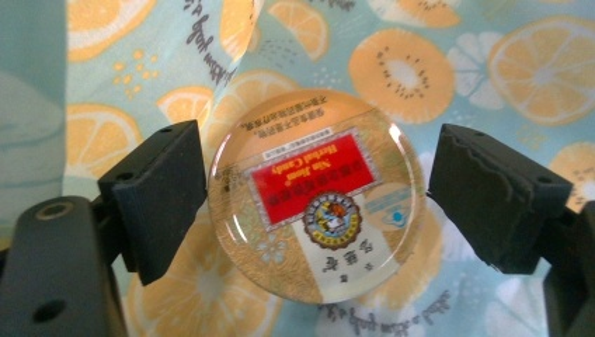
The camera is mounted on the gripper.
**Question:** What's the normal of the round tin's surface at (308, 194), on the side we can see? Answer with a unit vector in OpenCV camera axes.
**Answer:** [0.00, -0.21, -0.98]

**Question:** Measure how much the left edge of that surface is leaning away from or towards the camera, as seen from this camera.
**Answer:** towards the camera by 2°

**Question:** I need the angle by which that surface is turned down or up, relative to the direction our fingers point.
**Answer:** up by 30°

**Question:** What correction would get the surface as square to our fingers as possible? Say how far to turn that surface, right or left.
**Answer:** 0°

